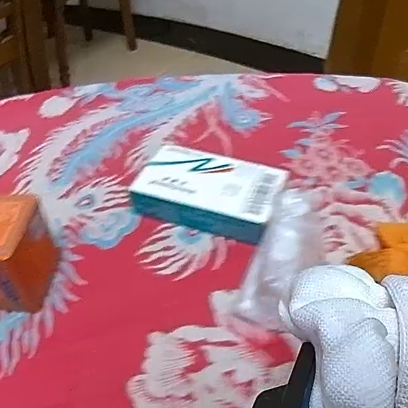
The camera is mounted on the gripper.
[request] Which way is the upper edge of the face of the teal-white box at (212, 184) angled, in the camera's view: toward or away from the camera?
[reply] away
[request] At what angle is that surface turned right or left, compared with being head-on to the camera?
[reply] 3° left
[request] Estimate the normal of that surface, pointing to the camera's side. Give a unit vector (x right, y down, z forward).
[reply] x=-0.05, y=-0.73, z=-0.69
